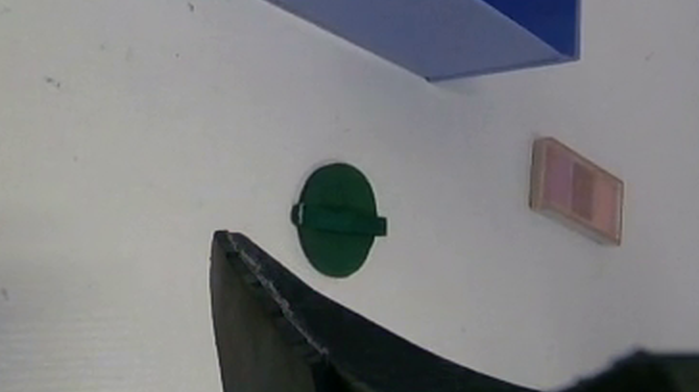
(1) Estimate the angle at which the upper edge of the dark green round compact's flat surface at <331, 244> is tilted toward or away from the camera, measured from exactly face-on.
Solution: 0 deg
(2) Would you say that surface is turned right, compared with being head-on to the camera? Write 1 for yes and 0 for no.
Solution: 1
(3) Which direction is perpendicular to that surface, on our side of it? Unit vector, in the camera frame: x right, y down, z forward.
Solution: x=0.76, y=-0.04, z=-0.64
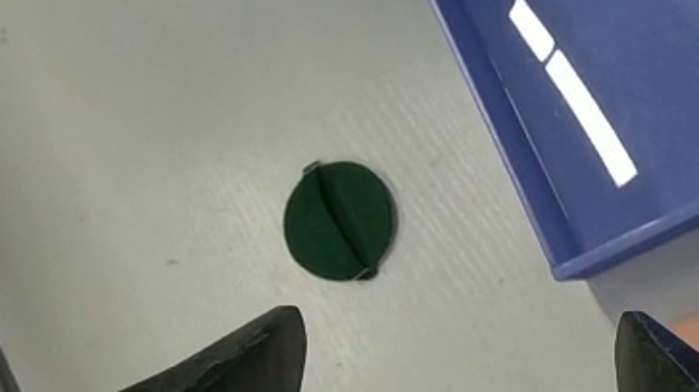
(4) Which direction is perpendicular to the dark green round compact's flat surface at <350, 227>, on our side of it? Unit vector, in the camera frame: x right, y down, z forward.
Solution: x=-0.44, y=-0.15, z=-0.89
